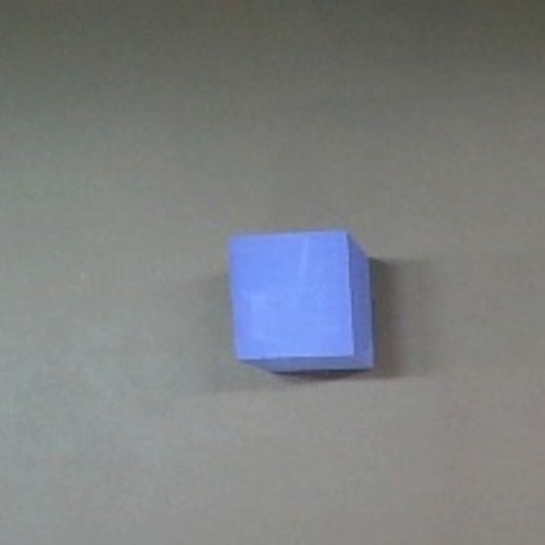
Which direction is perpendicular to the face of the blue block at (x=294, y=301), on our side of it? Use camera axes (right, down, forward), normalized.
[-0.22, -0.17, -0.96]
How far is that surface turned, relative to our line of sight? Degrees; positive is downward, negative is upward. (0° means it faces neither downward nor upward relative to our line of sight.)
-9
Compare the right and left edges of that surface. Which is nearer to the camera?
right
